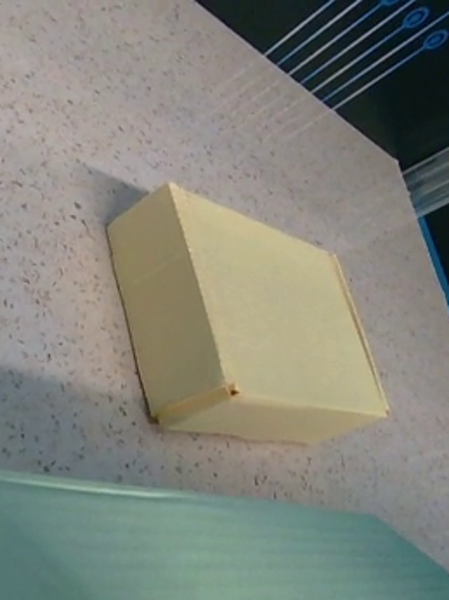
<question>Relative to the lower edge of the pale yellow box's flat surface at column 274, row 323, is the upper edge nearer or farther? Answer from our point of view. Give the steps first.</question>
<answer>Normal (right, down, forward): x=0.79, y=-0.42, z=-0.45
Result: farther</answer>
